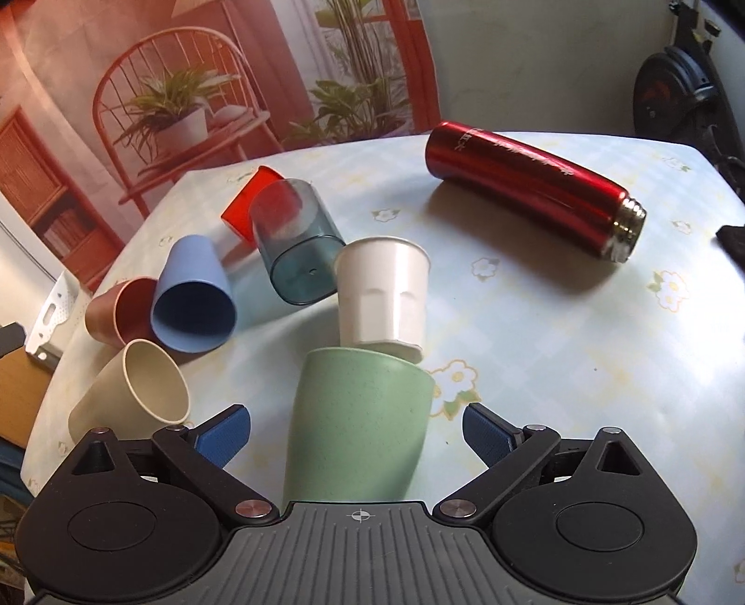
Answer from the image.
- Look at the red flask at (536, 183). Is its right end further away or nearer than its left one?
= Nearer.
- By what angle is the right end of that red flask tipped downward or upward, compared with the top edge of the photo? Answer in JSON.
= {"direction": "down", "degrees": 26}
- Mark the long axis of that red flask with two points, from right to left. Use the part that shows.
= (637, 240) and (428, 139)
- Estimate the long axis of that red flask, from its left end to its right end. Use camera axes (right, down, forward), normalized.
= x=0.63, y=0.53, z=-0.57
